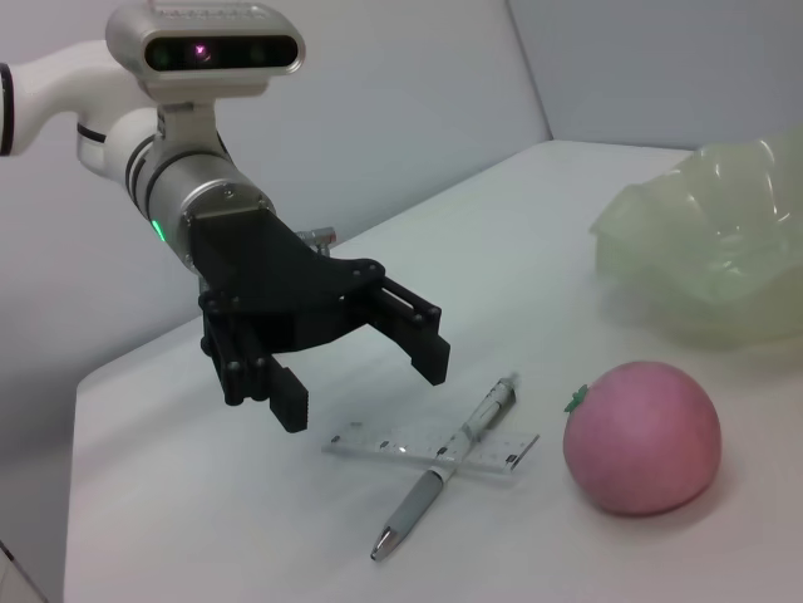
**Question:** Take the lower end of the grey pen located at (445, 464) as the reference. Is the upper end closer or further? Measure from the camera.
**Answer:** further

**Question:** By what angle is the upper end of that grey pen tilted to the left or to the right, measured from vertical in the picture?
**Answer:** 37 degrees right

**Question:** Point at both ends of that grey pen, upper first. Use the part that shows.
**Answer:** (514, 374) and (373, 559)

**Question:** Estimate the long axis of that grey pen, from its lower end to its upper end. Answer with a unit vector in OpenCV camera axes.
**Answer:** [0.56, -0.54, 0.63]

